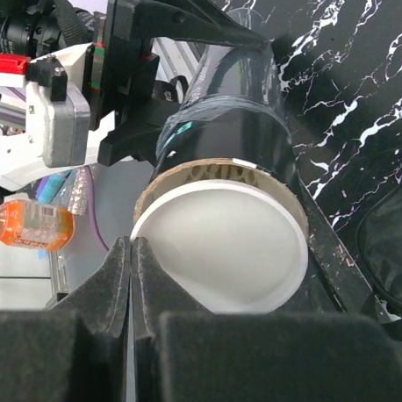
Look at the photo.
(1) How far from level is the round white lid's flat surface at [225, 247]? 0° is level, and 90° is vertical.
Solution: 55 degrees
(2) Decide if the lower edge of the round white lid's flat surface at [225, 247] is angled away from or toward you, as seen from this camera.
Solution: away from me
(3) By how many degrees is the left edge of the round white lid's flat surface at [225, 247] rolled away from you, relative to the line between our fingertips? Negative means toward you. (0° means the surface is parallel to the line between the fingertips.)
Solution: 10
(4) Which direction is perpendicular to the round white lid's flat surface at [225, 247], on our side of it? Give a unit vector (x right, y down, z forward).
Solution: [-0.02, 0.35, -0.94]
